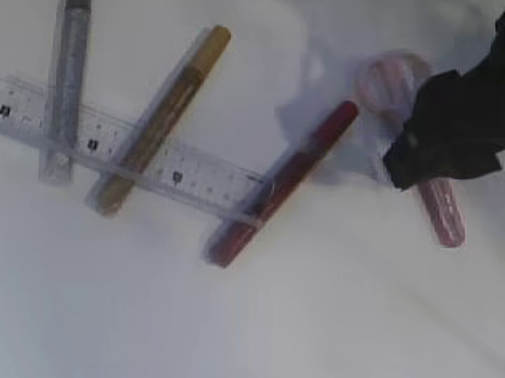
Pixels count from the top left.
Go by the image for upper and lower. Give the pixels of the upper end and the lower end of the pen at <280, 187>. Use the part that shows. <354, 103> and <213, 264>
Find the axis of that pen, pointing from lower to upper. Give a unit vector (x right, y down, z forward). [0.55, -0.65, 0.53]
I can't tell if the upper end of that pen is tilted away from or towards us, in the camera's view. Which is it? Away from us
